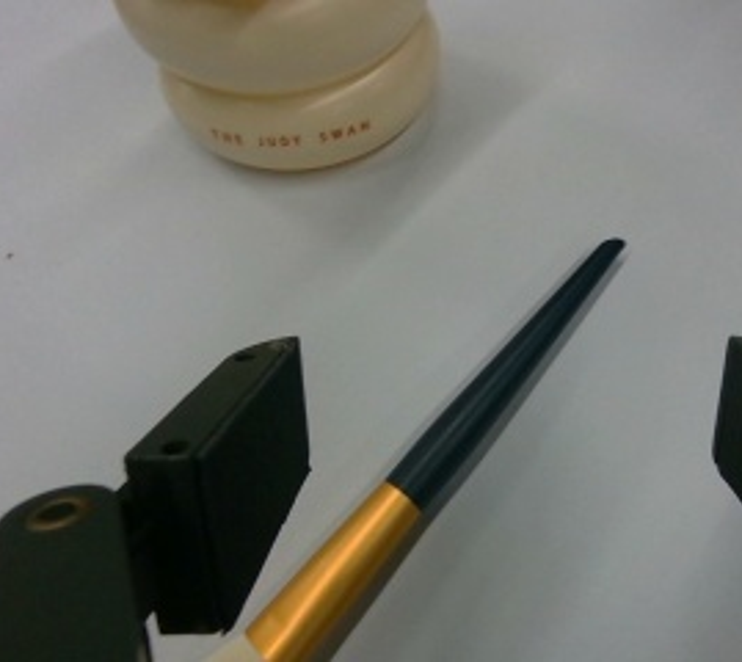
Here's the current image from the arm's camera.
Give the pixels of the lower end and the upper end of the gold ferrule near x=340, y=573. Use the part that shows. x=262, y=656 and x=408, y=499
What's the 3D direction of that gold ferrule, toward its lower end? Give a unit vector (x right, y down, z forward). (-0.71, 0.64, -0.30)
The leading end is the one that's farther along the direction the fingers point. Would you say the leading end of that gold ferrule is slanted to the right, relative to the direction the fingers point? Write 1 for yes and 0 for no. 1
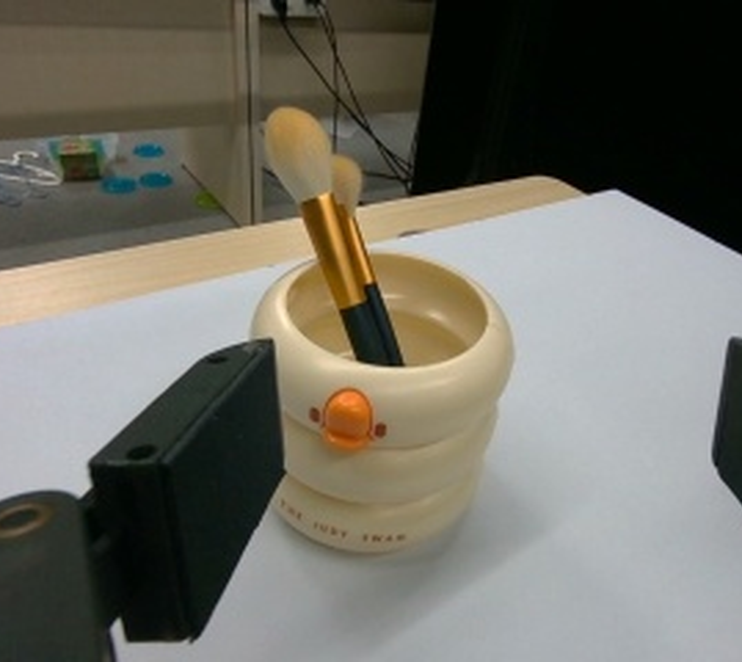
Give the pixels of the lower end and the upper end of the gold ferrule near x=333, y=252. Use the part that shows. x=350, y=306 and x=316, y=196
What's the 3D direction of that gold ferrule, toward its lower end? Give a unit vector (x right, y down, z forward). (0.29, 0.95, 0.10)
